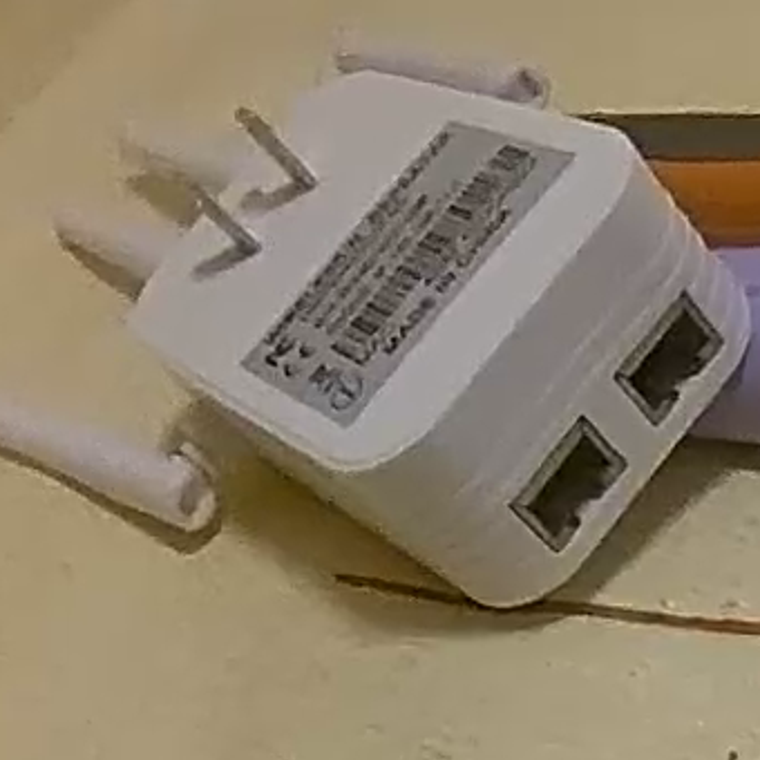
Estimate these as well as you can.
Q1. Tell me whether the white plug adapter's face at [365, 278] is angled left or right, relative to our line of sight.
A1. Left.

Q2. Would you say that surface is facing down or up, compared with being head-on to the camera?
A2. Up.

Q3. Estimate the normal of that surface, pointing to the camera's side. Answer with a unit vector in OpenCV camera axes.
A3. [-0.59, -0.58, -0.56]

